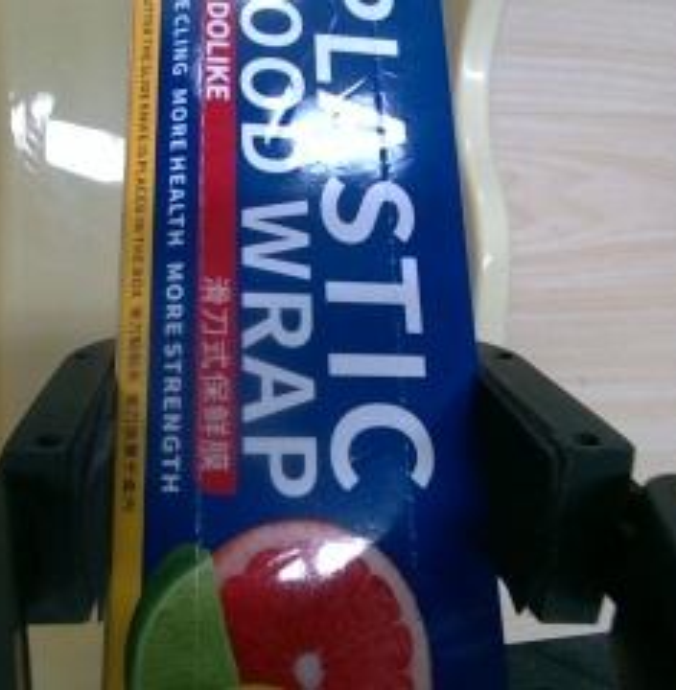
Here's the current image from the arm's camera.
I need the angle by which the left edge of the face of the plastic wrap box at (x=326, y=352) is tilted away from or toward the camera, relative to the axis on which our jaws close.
5° toward
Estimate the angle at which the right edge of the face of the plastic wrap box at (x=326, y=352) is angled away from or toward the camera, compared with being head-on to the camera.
15° away
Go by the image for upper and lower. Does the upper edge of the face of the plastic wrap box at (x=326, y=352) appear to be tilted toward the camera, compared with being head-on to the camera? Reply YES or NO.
NO
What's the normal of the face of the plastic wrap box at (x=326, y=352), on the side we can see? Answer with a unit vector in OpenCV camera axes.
(0.26, -0.27, -0.93)
